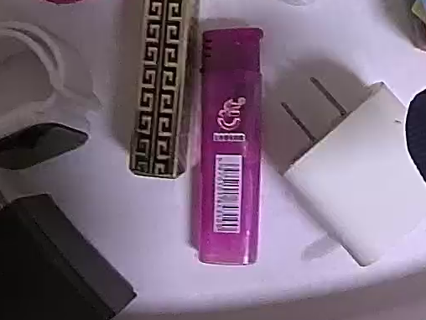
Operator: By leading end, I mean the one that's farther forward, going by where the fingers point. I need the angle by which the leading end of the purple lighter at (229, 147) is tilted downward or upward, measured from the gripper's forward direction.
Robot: Up by 57 deg
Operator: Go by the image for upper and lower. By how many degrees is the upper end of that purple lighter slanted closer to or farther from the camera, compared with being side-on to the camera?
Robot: Closer by 5 deg
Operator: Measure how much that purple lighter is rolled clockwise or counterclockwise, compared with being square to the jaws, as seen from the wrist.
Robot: 0 deg
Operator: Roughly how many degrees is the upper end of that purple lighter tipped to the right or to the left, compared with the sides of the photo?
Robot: 0 deg
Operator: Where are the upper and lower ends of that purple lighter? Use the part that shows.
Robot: (228, 28) and (228, 264)
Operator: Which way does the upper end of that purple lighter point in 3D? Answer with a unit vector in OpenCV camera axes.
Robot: x=-0.01, y=-0.99, z=-0.11
